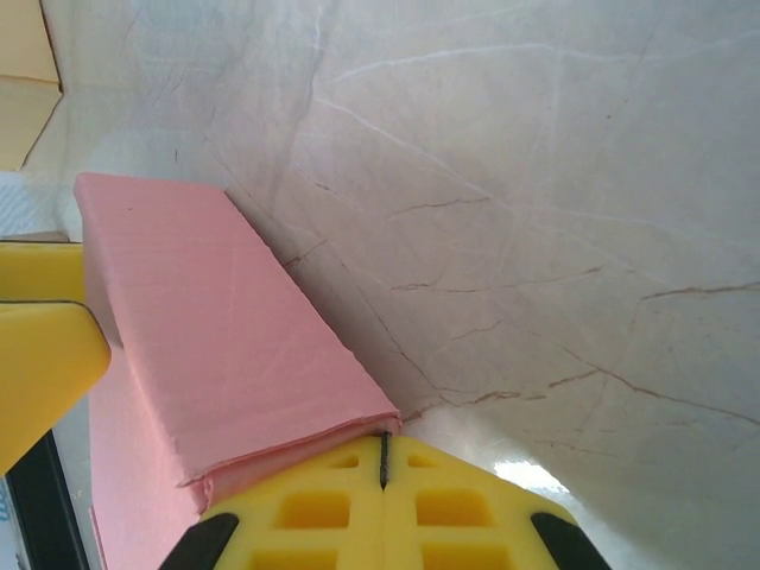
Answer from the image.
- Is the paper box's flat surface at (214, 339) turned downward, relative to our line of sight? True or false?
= False.
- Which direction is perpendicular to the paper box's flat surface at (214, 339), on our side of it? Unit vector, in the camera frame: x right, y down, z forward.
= (0.27, -0.82, -0.51)
